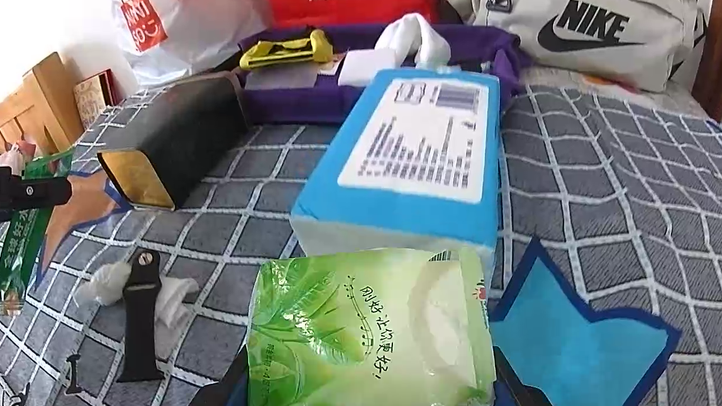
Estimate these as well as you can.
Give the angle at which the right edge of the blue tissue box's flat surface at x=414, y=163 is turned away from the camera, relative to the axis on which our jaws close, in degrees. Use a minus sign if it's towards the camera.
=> -6
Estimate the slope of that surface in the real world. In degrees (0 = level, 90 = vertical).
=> 2 degrees
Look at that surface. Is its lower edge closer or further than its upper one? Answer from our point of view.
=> Closer
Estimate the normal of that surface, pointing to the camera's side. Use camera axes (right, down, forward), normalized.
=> [-0.13, -0.71, -0.70]
